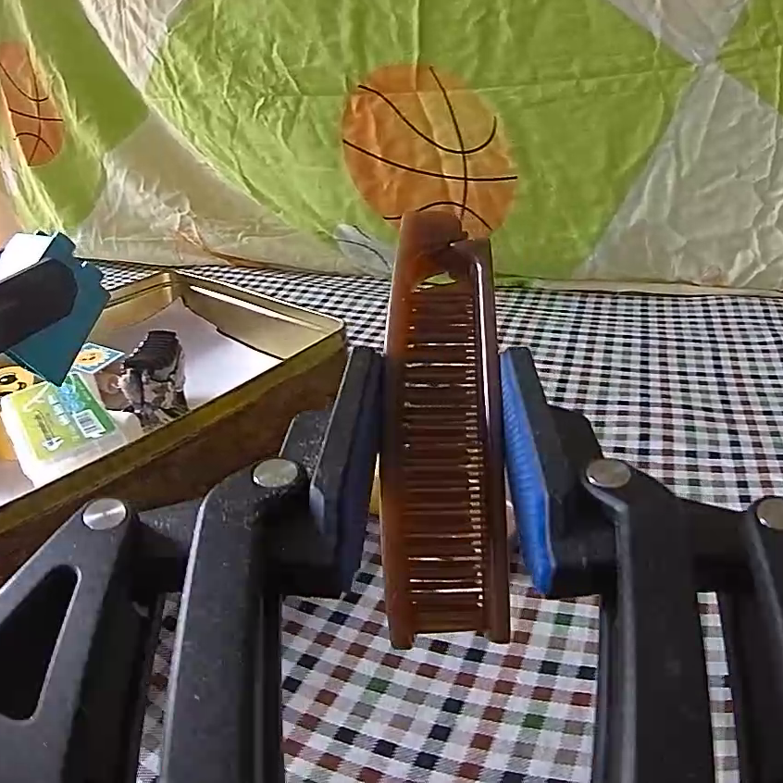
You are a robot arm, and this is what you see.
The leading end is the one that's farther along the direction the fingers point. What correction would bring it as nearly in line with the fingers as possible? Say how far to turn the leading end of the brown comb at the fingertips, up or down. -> Turn it down by 38°.
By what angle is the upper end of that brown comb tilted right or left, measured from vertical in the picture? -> 0°.
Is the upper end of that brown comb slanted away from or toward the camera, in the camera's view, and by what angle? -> Away by 18°.
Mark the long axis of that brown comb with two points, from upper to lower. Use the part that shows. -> (443, 212) and (442, 647)
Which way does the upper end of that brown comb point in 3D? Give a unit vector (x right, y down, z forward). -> [0.04, -0.94, 0.33]
